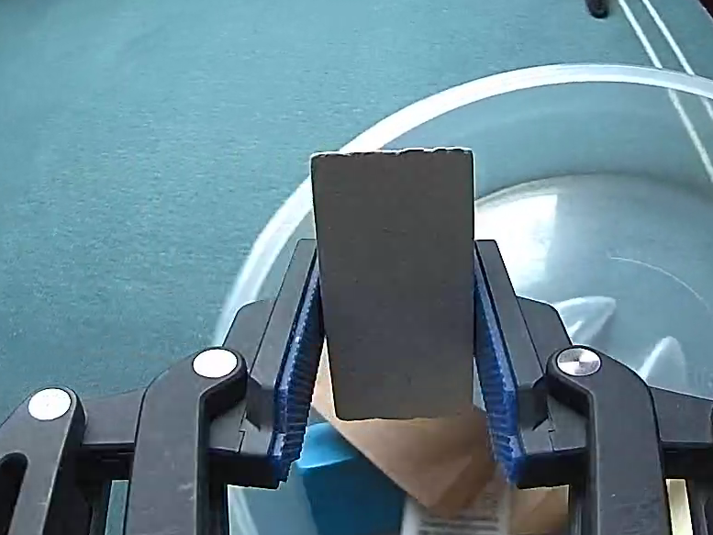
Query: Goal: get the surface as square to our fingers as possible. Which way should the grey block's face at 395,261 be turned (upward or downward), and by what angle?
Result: Turn it downward by 19 degrees.
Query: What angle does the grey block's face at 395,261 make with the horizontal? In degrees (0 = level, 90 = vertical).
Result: 45 degrees.
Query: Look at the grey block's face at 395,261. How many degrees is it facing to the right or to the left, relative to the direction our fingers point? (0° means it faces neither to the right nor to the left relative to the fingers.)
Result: To the right by 2 degrees.
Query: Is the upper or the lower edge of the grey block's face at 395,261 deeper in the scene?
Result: The lower edge.
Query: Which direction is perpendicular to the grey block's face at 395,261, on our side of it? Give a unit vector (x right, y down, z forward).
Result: [-0.04, 0.22, -0.98]
